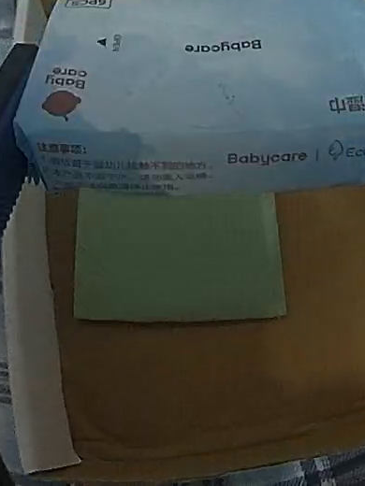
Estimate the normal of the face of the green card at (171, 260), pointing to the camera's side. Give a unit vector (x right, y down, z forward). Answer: (0.06, -0.22, -0.97)
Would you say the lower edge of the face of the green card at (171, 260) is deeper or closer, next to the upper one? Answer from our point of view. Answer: Closer
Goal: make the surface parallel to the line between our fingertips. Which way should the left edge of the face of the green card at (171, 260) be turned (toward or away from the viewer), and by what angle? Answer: Turn it away from the viewer by 5°
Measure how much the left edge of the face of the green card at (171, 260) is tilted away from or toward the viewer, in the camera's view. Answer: Toward by 2°
